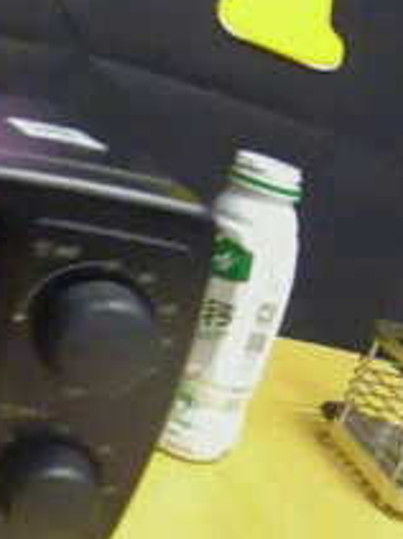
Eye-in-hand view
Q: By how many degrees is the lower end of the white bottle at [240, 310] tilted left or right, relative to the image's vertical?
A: left by 14 degrees
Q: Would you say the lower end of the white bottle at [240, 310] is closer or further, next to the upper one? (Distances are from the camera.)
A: further
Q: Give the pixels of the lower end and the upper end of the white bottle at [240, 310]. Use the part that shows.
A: [194, 464] and [271, 156]
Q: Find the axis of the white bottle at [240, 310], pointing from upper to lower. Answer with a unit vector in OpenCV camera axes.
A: x=-0.23, y=0.96, z=0.18
